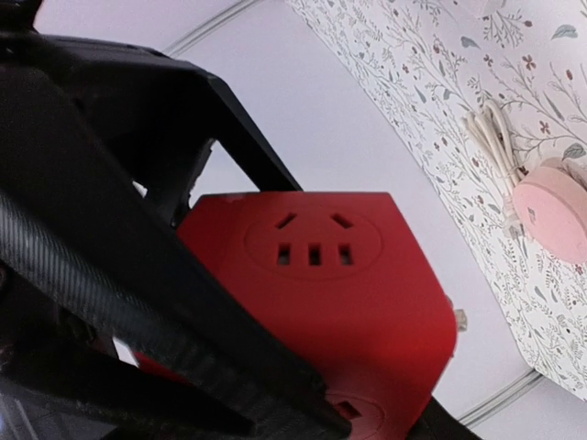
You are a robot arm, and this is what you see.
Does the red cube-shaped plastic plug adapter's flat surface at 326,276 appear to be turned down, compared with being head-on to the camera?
no
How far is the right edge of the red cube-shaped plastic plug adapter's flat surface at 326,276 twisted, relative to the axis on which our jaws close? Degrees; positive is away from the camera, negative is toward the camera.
1
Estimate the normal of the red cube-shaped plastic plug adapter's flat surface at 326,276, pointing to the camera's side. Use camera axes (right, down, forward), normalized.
[0.02, -0.82, -0.57]
